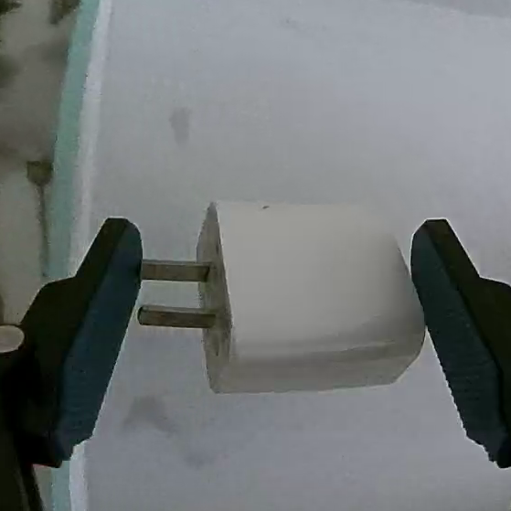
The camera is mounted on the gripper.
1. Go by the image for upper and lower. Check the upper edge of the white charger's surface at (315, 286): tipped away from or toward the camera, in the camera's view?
Away.
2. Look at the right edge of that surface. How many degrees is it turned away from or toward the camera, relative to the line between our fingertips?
Away by 9°.
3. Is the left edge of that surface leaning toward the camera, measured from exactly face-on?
Yes.
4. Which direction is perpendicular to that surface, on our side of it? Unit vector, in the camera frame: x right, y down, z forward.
(0.14, -0.40, -0.91)
